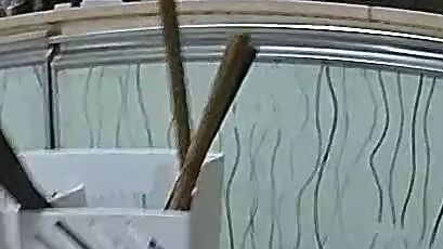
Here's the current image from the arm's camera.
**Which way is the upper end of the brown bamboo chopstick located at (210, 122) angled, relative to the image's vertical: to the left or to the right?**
right

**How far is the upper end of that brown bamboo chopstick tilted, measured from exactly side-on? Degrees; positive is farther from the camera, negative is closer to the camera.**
-28

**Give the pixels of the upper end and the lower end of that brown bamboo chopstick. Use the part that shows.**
(248, 35) and (174, 210)

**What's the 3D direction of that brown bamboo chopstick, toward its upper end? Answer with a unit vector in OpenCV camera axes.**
(0.34, -0.82, -0.46)

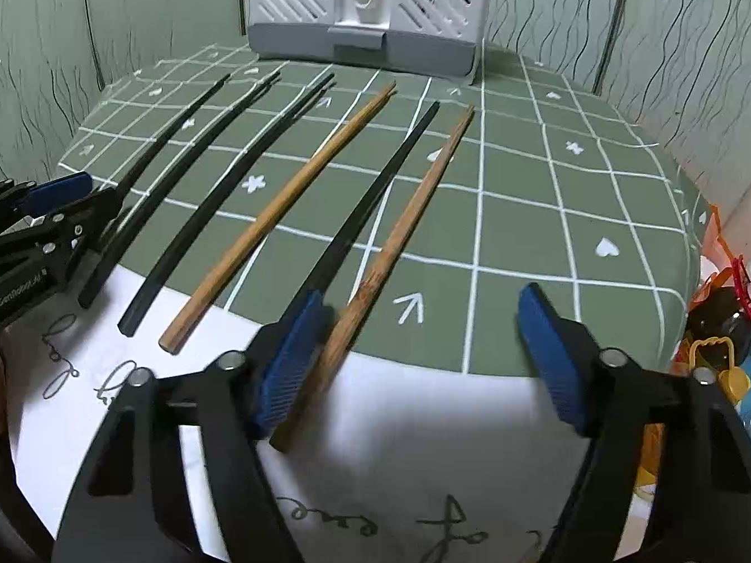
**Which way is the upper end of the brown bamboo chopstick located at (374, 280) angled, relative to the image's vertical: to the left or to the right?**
right

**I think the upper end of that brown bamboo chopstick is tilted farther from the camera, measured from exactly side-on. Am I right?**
yep

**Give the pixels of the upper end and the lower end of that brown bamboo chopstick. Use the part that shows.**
(472, 108) and (278, 449)

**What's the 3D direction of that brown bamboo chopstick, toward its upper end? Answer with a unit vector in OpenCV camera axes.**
(0.43, -0.77, 0.47)

